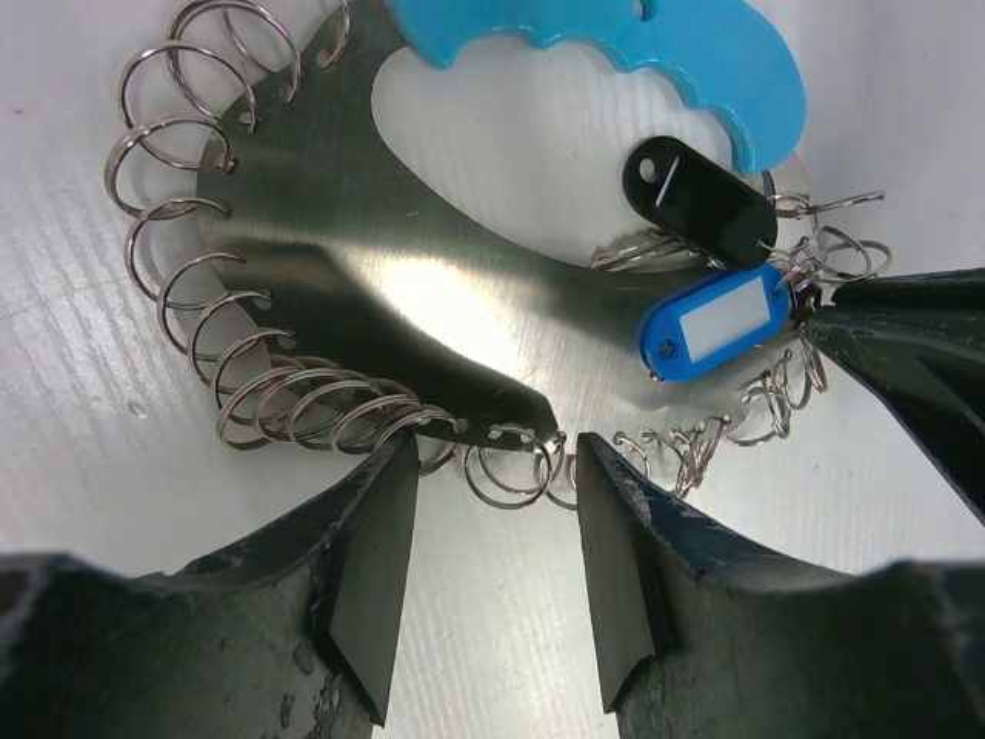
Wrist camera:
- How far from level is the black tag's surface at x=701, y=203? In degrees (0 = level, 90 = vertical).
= 12°
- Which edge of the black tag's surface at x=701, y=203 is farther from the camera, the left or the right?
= right
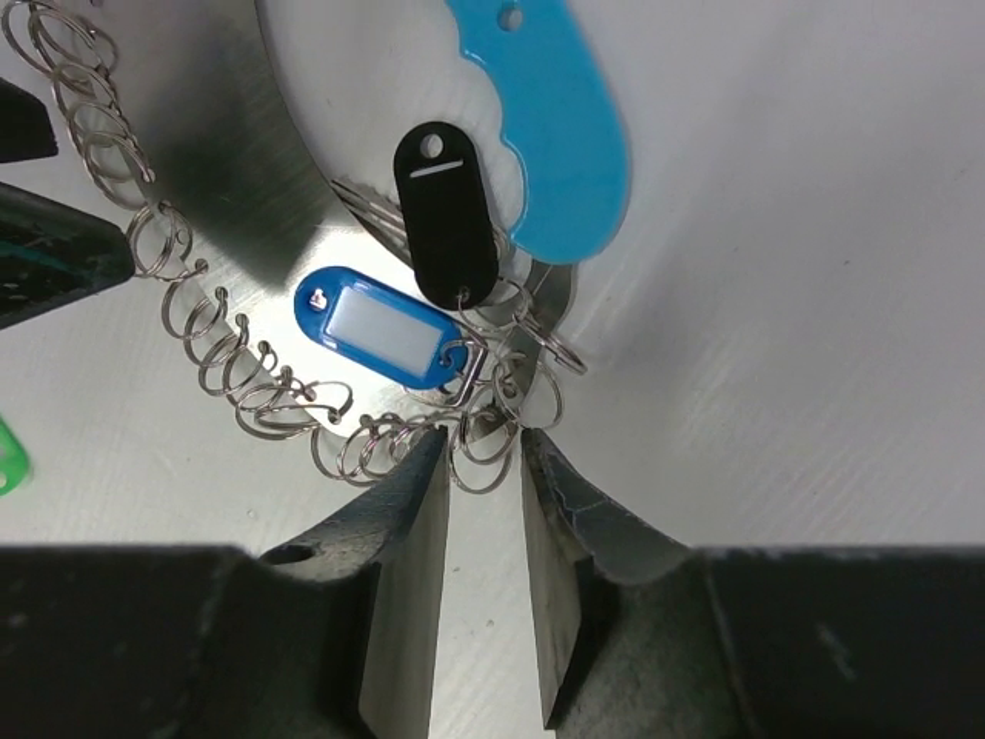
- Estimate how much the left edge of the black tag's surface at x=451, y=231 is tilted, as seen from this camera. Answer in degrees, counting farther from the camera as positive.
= 15
